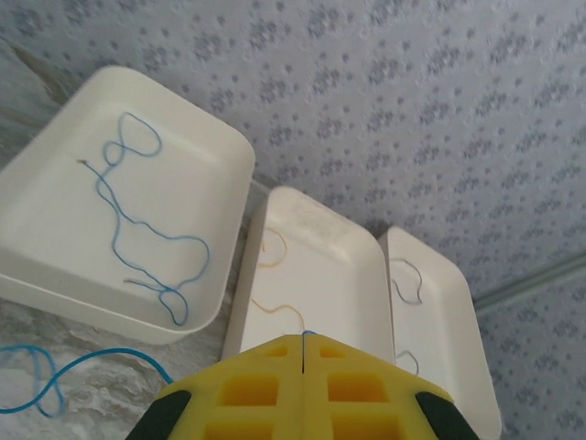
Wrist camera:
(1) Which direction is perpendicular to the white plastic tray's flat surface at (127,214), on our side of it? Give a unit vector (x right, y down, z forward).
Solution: x=0.56, y=-0.51, z=-0.65
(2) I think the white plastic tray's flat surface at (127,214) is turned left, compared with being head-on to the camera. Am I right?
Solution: no
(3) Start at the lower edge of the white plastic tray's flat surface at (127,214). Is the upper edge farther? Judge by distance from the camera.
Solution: yes
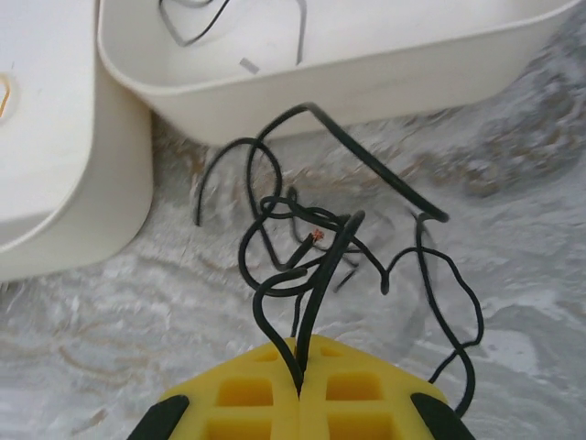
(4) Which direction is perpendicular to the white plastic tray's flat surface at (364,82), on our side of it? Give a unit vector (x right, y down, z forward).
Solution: x=0.12, y=0.97, z=-0.22
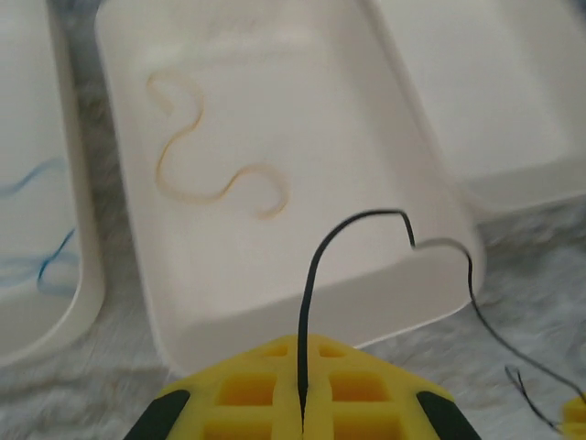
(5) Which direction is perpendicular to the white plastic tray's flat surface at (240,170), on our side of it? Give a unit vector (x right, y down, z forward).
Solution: x=0.16, y=-0.34, z=-0.93
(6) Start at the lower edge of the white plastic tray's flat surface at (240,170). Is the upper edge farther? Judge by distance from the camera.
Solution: yes
